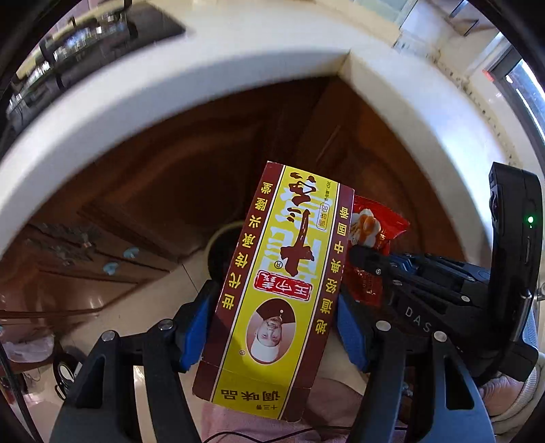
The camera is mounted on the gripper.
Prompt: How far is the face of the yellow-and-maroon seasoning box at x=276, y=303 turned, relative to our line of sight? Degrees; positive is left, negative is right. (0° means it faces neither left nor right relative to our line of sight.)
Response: -6

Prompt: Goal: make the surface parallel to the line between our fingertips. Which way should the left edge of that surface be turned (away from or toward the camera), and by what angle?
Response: turn it 3° away from the camera

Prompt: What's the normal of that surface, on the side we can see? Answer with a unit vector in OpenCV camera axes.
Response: x=0.08, y=-0.37, z=-0.93

